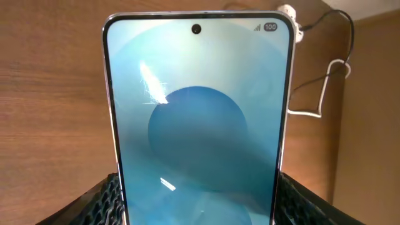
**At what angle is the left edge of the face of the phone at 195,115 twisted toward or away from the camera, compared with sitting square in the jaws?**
Away from the camera by 2 degrees

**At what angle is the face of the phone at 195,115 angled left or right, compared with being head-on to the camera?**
Left by 3 degrees

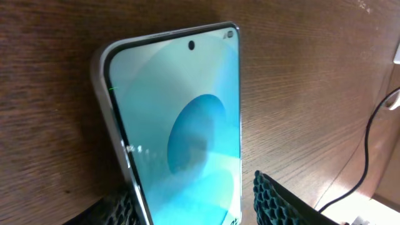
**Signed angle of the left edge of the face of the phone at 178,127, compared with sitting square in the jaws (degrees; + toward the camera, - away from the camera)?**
42

